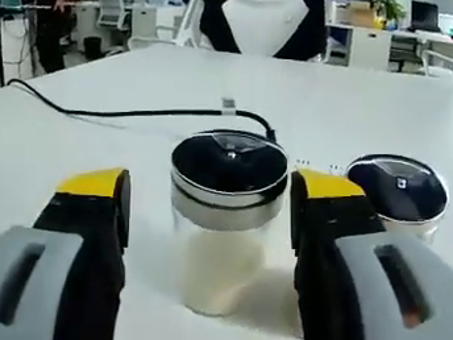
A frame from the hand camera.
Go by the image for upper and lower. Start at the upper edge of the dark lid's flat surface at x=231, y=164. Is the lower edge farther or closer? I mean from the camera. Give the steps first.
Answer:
Normal (right, down, forward): (0.05, -0.76, -0.64)
Result: Closer.
